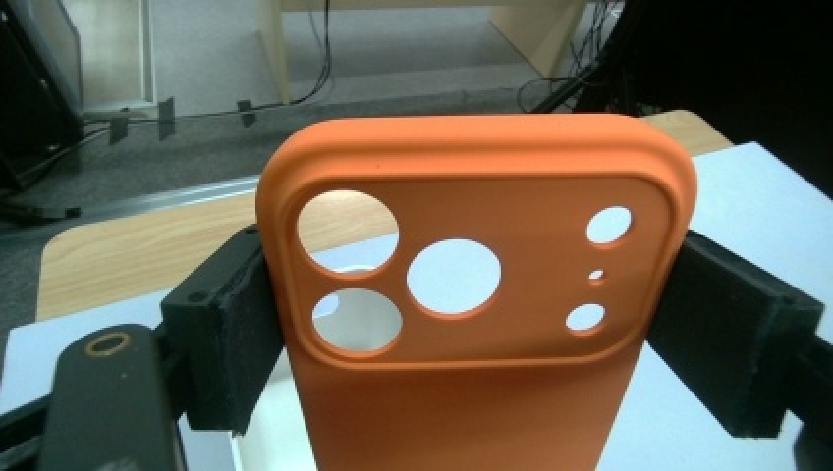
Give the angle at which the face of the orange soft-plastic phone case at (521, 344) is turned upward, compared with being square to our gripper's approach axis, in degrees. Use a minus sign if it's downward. -12
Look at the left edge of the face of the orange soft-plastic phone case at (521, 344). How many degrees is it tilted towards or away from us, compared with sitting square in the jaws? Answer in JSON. {"direction": "towards", "degrees": 1}
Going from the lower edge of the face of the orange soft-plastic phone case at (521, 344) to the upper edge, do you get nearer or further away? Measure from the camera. nearer
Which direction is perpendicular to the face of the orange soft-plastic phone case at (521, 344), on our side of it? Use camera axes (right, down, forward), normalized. x=0.02, y=0.49, z=-0.87
